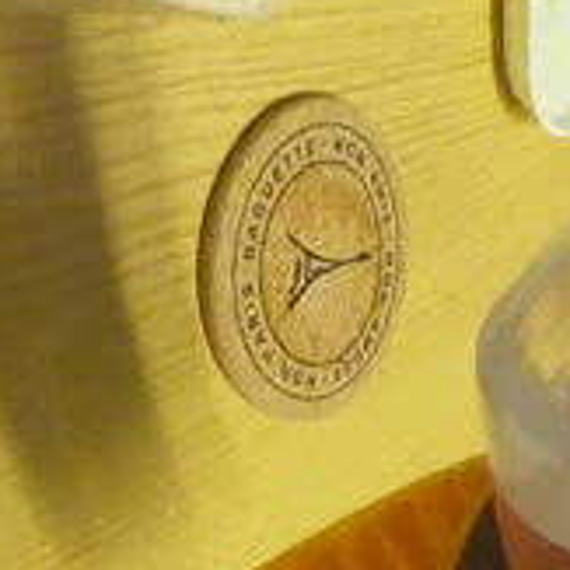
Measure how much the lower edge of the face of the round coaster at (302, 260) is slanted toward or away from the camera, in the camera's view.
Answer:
1 deg away
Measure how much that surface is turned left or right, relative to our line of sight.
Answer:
47 deg right
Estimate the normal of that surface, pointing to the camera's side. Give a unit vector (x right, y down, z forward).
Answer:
[0.73, 0.02, -0.69]
